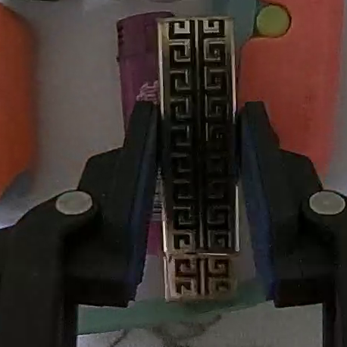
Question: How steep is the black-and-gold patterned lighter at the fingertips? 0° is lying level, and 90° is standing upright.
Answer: 7 degrees

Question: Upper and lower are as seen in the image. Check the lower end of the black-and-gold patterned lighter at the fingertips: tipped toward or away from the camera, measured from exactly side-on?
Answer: away

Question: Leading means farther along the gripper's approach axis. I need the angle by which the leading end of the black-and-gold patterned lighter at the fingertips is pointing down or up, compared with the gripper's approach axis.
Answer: 64 degrees up

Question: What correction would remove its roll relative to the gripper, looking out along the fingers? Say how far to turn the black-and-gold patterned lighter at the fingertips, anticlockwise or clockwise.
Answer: 0 degrees

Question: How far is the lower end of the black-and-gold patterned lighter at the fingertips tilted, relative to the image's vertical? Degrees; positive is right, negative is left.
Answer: 0

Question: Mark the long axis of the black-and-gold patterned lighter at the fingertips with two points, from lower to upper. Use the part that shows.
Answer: <197, 301> and <199, 16>

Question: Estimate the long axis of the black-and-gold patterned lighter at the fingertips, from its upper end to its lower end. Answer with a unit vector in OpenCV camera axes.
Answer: [0.00, 0.98, 0.19]

